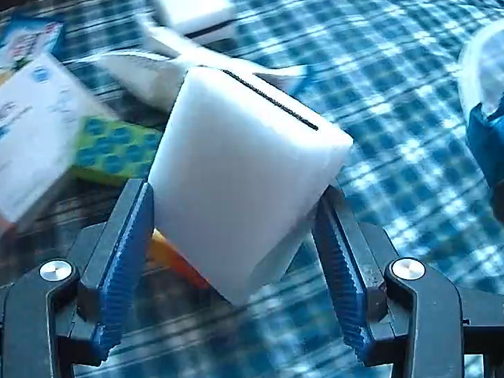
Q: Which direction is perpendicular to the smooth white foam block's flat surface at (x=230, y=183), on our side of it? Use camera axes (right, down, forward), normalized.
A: (-0.42, 0.28, -0.86)
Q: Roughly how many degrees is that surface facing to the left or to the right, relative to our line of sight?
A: to the left by 29 degrees
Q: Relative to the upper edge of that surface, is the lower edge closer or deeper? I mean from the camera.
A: deeper
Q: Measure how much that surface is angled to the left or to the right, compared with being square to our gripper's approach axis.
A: to the left by 28 degrees
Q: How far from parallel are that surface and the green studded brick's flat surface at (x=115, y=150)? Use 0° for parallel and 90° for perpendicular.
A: 59 degrees
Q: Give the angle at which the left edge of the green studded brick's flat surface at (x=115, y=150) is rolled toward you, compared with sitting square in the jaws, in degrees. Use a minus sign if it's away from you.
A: 17
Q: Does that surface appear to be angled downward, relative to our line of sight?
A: no
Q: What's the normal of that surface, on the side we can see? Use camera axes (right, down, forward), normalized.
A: (0.34, -0.34, -0.88)
